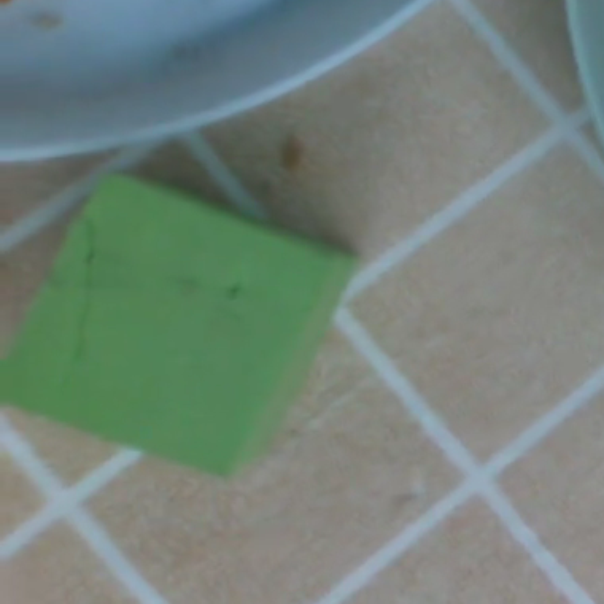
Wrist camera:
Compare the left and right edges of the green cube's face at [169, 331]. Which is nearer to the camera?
Right.

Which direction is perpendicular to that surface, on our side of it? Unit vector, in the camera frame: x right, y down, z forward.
[-0.14, 0.03, -0.99]

